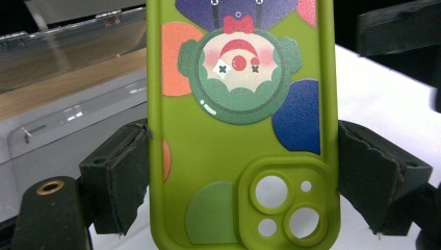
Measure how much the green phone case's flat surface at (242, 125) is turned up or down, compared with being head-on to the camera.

up by 1°

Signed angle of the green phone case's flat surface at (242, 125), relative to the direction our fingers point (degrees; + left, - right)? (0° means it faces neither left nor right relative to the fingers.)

1

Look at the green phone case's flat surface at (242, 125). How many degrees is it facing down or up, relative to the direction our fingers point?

up by 18°

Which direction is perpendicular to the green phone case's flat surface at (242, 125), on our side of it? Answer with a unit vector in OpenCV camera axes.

(-0.02, -0.01, -1.00)

